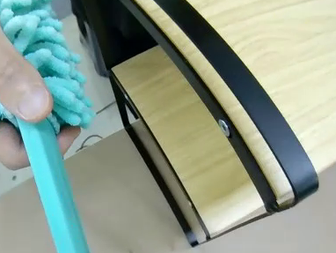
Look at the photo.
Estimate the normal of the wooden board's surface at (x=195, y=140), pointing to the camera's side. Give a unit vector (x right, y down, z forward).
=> [0.02, -0.39, -0.92]
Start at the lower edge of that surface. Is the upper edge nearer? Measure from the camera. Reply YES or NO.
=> NO
